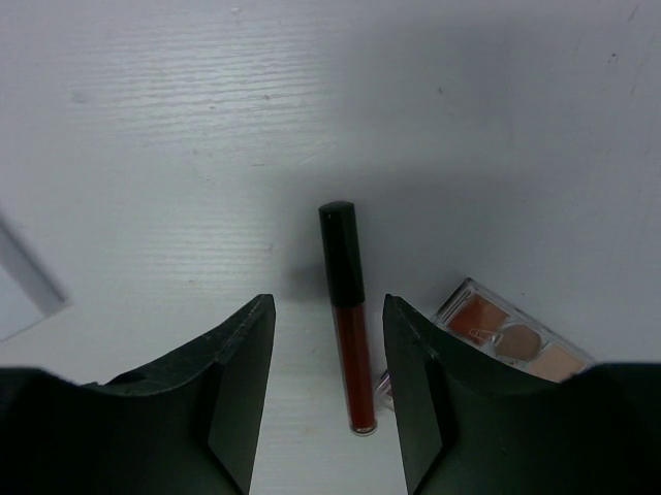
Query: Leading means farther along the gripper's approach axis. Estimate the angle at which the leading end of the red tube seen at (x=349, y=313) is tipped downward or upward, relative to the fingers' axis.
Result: 65° upward.
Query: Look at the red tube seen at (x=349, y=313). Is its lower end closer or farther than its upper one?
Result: Farther.
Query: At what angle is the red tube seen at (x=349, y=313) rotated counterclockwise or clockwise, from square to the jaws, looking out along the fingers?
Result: 7° counterclockwise.
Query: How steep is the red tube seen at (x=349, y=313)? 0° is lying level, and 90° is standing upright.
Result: 3°.
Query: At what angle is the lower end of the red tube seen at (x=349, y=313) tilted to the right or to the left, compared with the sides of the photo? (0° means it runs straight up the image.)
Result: 7° to the right.
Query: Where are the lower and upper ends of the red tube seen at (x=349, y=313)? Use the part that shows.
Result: (x=363, y=435) and (x=335, y=201)
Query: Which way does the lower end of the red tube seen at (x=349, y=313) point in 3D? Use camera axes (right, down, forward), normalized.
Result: (0.12, 0.91, 0.40)
